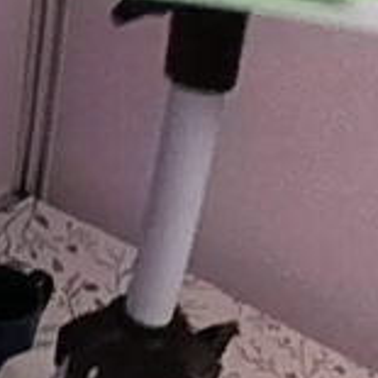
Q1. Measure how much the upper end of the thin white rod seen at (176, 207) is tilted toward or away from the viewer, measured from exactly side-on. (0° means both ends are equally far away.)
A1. toward by 29 deg

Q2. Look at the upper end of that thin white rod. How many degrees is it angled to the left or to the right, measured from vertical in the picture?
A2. right by 13 deg

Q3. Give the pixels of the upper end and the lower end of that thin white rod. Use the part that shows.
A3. (200, 89) and (147, 324)

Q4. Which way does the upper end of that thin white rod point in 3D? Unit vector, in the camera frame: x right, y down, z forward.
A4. (0.20, -0.87, -0.46)

